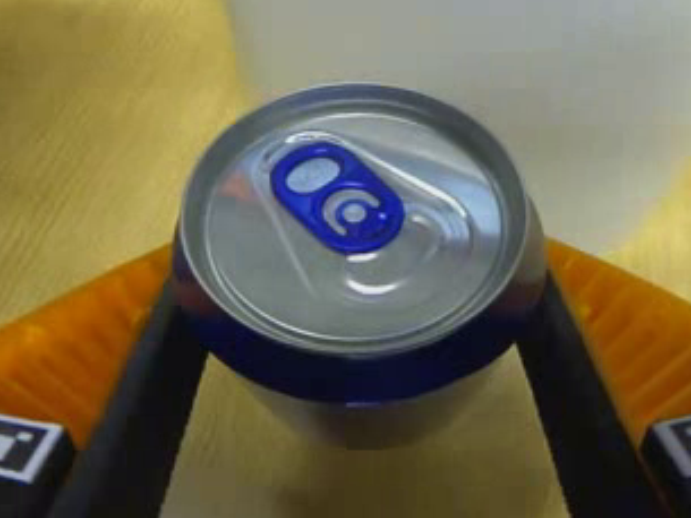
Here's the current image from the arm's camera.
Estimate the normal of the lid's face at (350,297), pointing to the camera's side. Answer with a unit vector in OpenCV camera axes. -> x=-0.02, y=-0.25, z=-0.97
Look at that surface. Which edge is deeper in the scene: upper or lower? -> the upper edge
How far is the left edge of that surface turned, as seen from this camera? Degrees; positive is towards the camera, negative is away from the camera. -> -1
